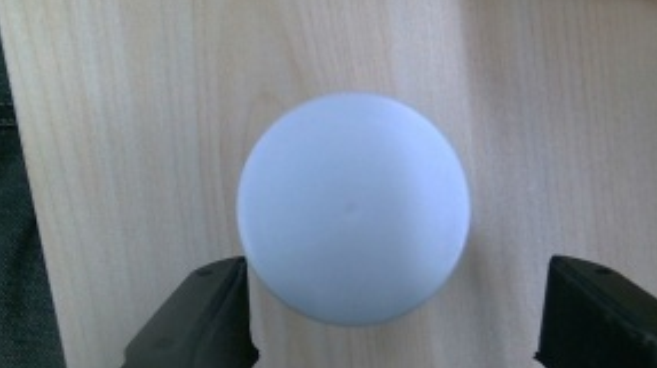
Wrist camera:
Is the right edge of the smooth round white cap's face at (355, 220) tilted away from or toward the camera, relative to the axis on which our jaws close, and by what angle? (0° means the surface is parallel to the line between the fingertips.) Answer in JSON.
{"direction": "toward", "degrees": 5}
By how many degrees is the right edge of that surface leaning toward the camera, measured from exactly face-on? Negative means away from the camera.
4
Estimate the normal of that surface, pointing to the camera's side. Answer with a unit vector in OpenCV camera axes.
[-0.12, -0.05, -0.99]
